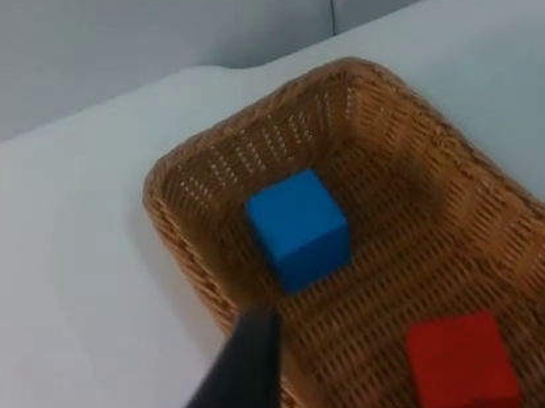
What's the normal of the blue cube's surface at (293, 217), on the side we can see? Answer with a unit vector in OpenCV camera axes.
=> x=-0.13, y=-0.54, z=-0.83
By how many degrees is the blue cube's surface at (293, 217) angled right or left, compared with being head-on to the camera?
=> 7° left
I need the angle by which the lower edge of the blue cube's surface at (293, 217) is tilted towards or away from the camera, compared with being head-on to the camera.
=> 32° towards
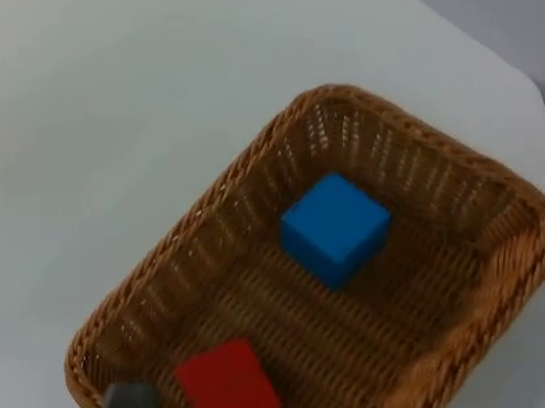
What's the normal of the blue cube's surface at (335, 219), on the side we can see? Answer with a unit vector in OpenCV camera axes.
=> x=0.00, y=-0.47, z=-0.88
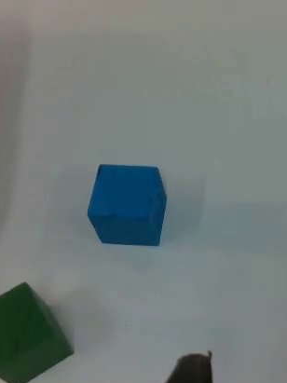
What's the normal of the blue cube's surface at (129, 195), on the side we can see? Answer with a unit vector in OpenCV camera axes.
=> x=-0.17, y=-0.54, z=-0.82
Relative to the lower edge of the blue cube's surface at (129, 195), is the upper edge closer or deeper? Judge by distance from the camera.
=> deeper
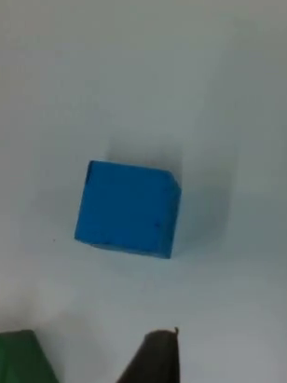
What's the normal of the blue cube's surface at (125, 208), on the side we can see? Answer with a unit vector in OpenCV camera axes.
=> x=-0.19, y=-0.23, z=-0.95
